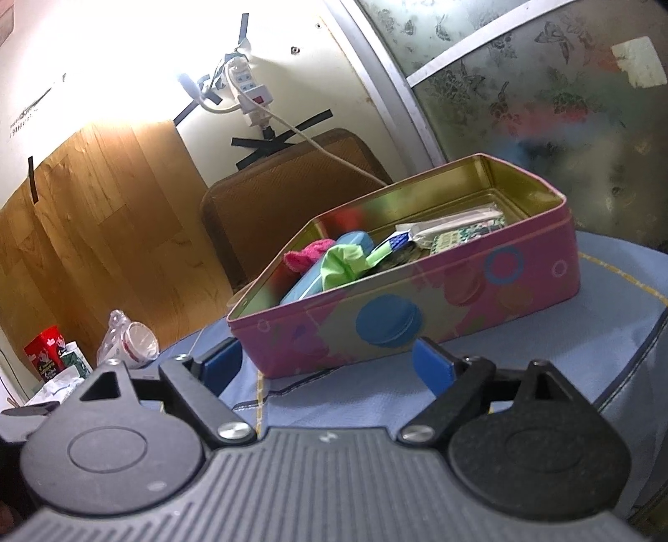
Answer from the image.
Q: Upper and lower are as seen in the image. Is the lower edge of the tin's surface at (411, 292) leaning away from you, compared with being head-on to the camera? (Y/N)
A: Y
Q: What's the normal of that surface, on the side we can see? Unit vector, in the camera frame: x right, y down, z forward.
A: x=-0.23, y=0.43, z=-0.87
